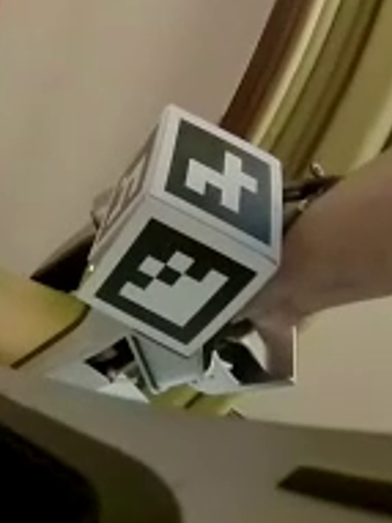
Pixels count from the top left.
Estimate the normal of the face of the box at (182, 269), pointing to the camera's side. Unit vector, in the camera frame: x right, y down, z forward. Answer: (-0.01, 0.66, -0.75)
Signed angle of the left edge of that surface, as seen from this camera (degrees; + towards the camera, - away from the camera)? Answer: -3
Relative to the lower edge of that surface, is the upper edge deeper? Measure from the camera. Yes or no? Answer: no
